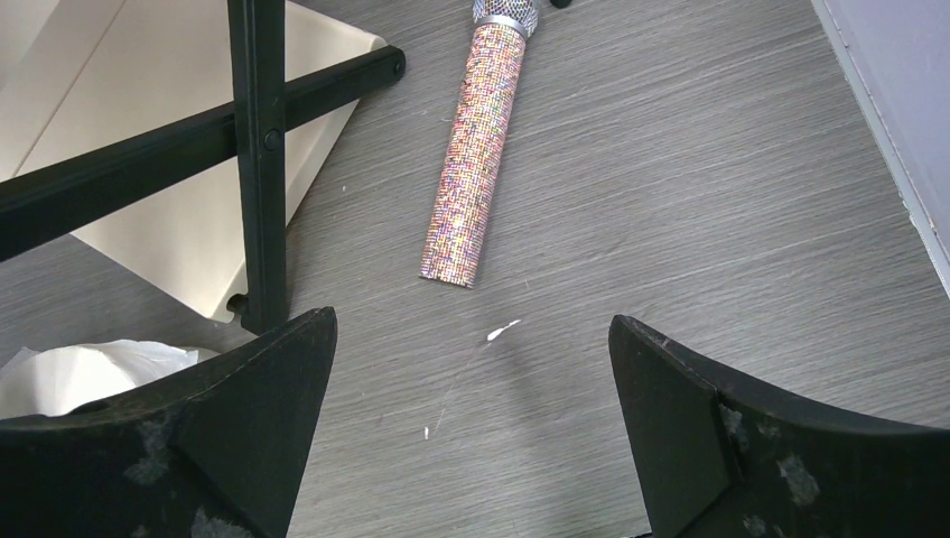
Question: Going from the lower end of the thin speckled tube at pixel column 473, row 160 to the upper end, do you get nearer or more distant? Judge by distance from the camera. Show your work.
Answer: Ends: upper column 502, row 24; lower column 446, row 282
Axis, lower to upper (right, down, forward): (0.21, -0.97, 0.10)
Result: more distant

